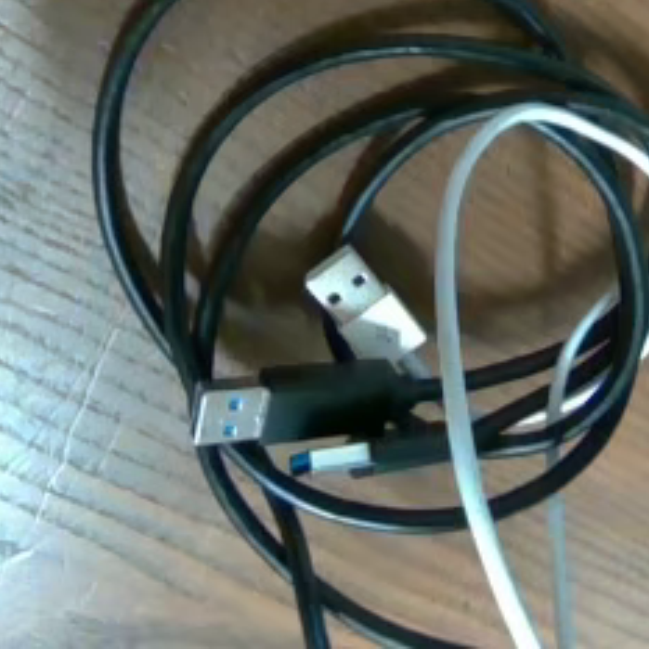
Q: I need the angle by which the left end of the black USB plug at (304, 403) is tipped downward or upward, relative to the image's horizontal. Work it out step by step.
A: Ends: left (191, 415); right (416, 392)
Result: 6° downward
